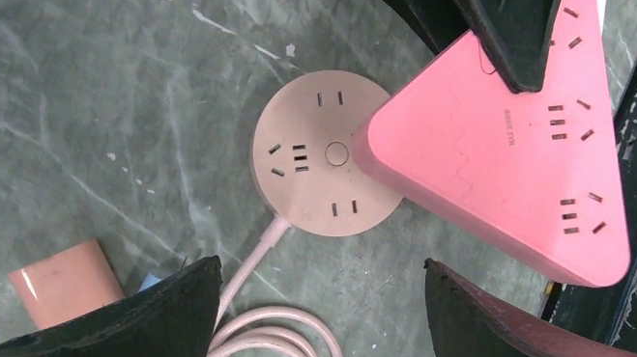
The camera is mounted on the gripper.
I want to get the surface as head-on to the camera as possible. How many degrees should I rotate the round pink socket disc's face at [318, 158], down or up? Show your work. Normal (right, down, forward): x=0.22, y=-0.04, z=-0.98
Result: turn it 5 deg down
